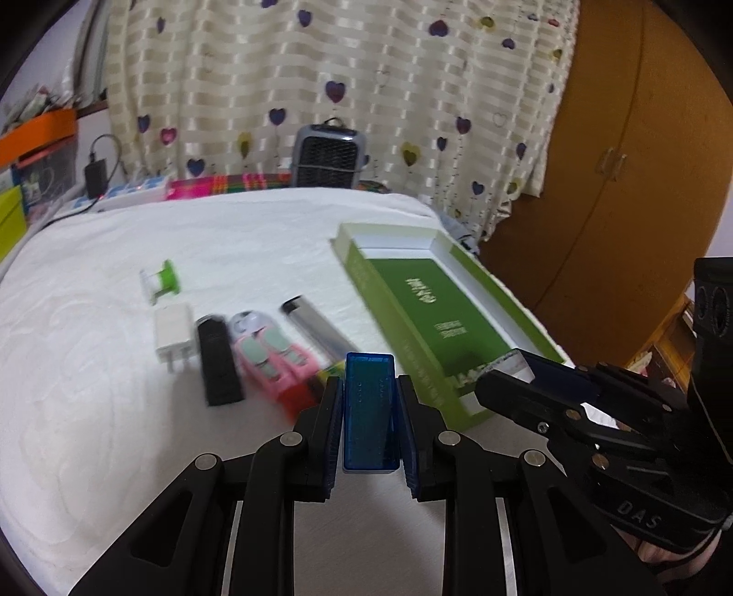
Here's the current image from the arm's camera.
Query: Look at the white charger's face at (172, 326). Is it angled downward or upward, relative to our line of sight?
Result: Upward.
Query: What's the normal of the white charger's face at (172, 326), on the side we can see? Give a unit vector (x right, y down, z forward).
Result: [0.27, -0.73, -0.63]
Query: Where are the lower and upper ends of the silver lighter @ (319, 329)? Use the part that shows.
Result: (350, 360) and (288, 298)
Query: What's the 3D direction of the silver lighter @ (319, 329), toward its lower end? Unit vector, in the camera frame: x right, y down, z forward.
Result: [0.70, 0.59, -0.40]
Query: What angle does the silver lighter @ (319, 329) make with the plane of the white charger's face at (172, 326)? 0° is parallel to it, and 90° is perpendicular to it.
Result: 1 deg.
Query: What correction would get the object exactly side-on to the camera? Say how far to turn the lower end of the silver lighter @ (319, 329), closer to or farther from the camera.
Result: Turn it farther from the camera by 27 deg.
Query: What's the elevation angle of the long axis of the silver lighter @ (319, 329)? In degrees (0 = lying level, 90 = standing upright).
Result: 1 deg.
